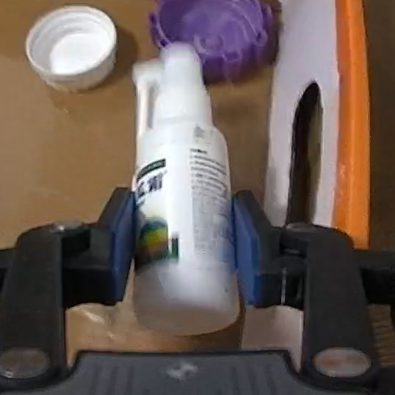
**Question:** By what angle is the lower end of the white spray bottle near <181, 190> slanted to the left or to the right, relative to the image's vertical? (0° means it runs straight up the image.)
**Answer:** 5° to the right

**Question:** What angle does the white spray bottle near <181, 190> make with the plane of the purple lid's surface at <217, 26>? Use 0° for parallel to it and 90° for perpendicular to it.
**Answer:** 15°

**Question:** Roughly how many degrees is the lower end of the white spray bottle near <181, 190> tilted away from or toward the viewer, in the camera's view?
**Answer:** 36° toward the viewer

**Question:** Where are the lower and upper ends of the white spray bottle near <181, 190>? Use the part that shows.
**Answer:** <193, 335> and <169, 43>

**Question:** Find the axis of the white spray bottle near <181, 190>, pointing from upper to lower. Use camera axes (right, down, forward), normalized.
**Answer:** (0.08, 0.84, -0.53)

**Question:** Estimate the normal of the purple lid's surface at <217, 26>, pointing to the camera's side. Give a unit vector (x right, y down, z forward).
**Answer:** (-0.04, -0.30, -0.95)

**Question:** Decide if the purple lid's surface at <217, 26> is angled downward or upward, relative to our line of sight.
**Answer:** upward

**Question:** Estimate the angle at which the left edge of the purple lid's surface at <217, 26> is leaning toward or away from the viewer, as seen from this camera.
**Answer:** 1° away from the viewer

